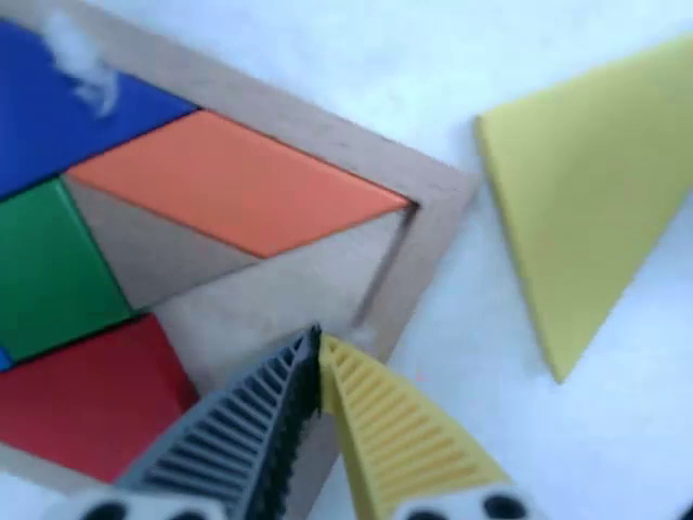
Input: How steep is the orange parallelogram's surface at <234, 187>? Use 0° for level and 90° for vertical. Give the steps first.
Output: Normal (right, down, forward): x=0.00, y=0.32, z=-0.95
Up: x=0.01, y=0.31, z=-0.95
Result: 1 degree.
